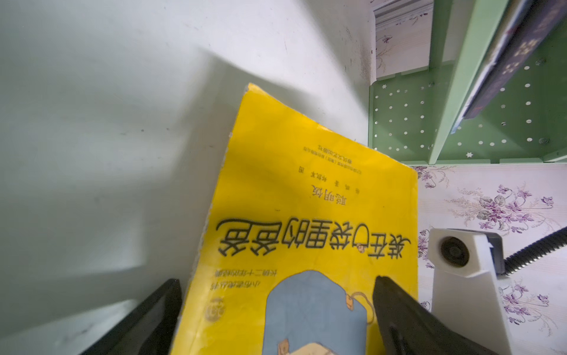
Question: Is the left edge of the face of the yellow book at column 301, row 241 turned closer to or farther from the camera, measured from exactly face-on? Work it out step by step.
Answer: Normal (right, down, forward): [0.49, -0.15, -0.86]
Result: closer to the camera

